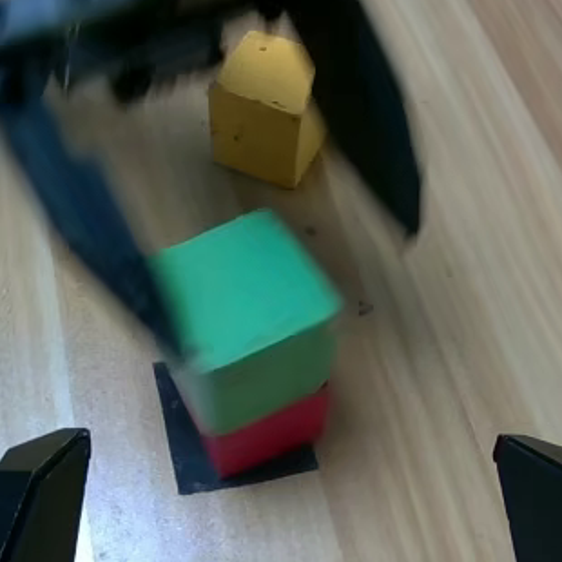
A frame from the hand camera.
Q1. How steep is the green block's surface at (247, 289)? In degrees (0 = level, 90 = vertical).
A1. 1°

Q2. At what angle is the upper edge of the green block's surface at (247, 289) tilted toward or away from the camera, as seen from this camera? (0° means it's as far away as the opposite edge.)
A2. Away by 36°

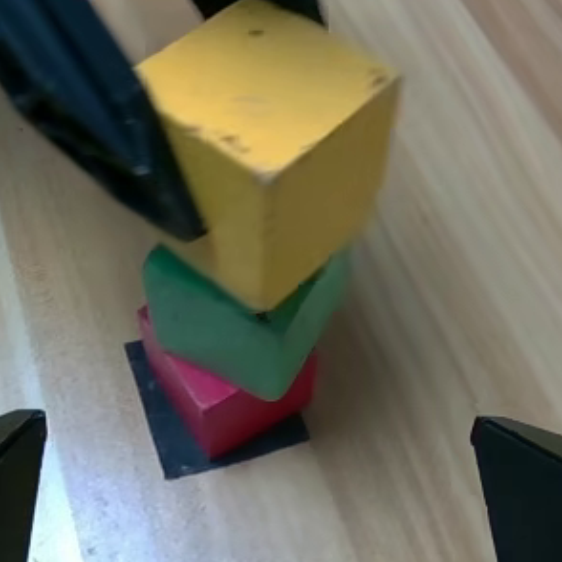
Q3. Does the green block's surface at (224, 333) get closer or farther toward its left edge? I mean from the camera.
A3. Farther

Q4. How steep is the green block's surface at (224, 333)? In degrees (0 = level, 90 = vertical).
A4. 89°

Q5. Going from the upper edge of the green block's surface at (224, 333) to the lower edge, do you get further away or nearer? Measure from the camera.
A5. Further away

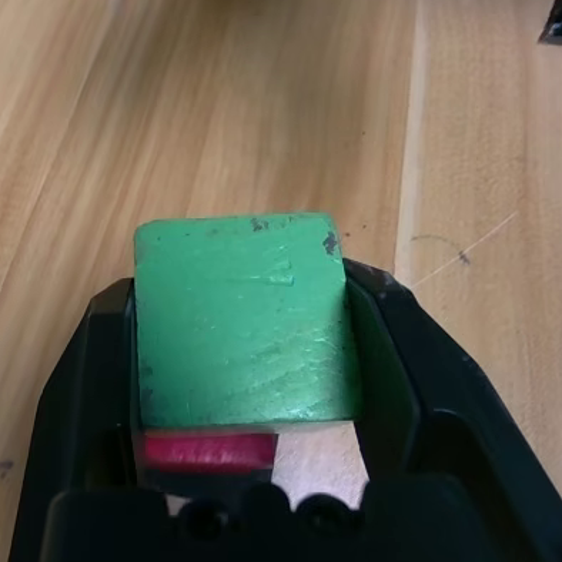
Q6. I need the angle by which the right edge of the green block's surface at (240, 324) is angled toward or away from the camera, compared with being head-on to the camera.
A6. Away by 5°

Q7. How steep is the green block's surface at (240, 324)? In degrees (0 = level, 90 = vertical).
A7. 6°

